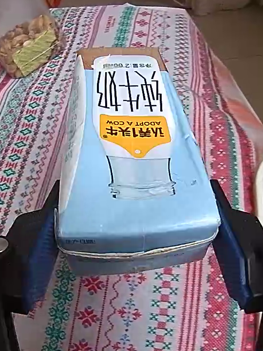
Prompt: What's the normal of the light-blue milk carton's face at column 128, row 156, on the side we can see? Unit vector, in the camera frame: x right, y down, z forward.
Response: (0.05, -0.59, -0.81)

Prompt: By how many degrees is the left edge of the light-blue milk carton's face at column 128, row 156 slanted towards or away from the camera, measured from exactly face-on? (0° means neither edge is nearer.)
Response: 3 degrees towards the camera

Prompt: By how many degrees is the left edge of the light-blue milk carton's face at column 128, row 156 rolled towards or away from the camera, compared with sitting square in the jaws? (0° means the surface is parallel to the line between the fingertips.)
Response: 4 degrees towards the camera

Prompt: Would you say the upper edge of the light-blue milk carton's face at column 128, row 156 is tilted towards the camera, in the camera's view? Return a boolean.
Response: false

